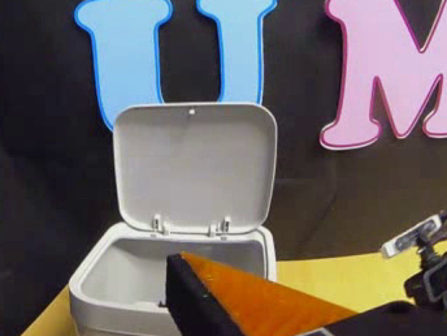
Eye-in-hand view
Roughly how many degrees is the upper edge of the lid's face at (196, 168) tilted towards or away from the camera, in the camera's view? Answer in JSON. {"direction": "towards", "degrees": 32}
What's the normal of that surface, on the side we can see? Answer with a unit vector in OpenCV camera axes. (-0.02, 0.53, -0.84)
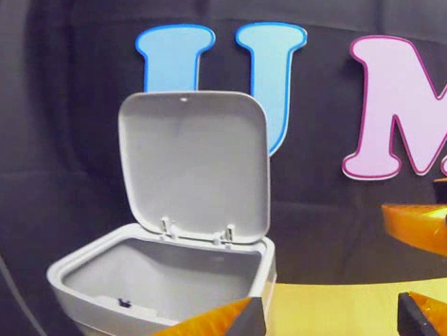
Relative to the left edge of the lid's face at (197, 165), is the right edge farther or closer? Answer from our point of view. closer
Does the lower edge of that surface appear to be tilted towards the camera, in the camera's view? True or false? false
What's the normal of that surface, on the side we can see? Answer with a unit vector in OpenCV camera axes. (-0.29, 0.36, -0.89)
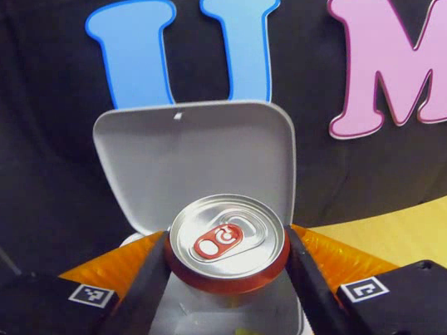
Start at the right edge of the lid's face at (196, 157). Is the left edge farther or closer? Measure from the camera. farther
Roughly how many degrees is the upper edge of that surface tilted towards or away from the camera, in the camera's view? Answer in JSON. {"direction": "towards", "degrees": 35}
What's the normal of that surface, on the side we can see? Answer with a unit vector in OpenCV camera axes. (-0.09, 0.60, -0.80)
